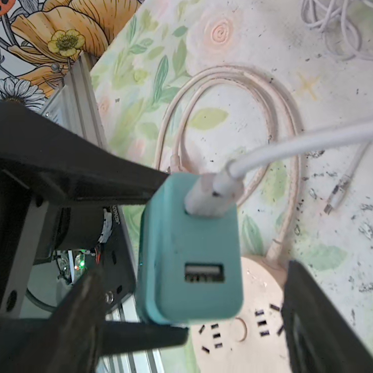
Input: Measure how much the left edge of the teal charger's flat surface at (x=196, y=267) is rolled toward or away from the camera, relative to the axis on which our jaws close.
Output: toward by 14 deg
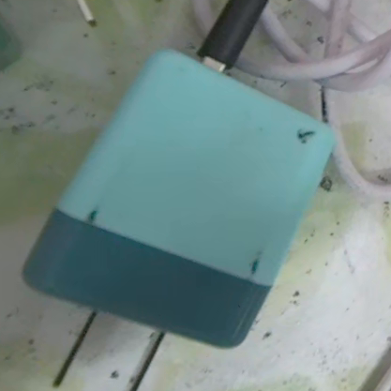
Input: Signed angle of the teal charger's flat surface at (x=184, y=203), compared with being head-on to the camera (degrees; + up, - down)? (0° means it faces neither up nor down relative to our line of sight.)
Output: -7
